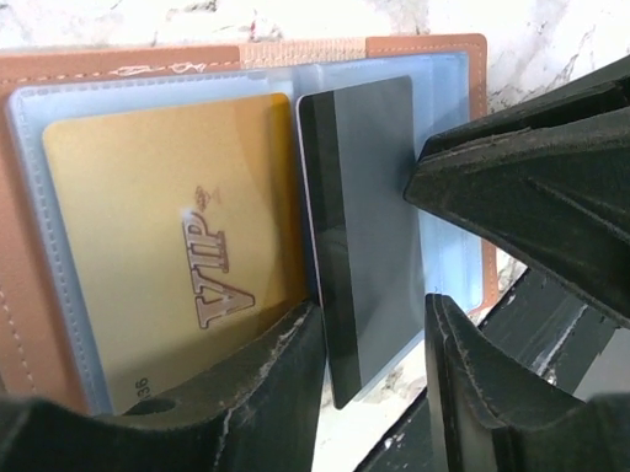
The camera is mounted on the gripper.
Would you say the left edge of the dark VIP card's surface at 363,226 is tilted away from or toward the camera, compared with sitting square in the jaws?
Toward the camera.
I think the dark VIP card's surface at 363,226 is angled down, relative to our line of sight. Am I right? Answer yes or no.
Yes.
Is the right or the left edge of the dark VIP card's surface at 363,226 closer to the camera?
The left edge.
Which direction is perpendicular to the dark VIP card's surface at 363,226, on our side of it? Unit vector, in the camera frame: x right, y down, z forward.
x=0.68, y=0.18, z=-0.71
